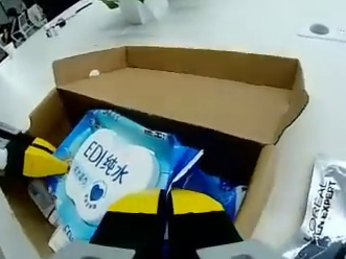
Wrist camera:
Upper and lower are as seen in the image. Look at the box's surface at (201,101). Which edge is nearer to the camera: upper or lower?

Lower

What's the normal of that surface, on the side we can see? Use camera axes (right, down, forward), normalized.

(-0.03, -0.89, -0.46)

